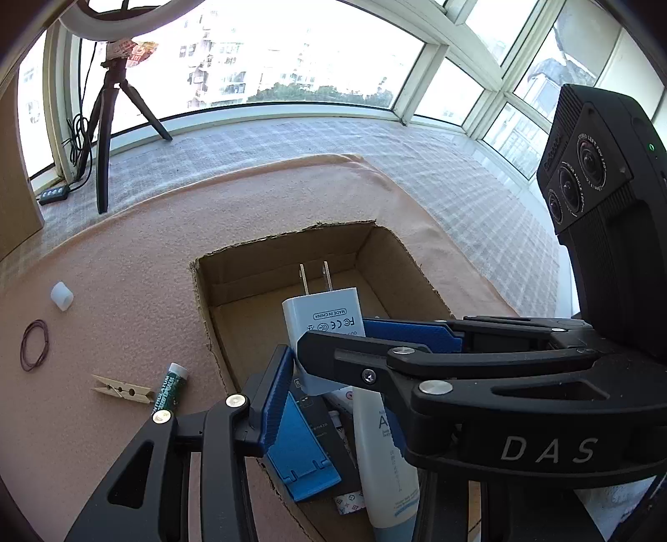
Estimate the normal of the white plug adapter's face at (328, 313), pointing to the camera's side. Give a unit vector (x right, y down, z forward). x=0.34, y=-0.26, z=-0.90
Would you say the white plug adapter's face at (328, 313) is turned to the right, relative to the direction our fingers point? yes
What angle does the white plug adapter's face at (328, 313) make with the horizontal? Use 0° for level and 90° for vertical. 21°
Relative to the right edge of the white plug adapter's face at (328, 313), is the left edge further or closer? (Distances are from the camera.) closer
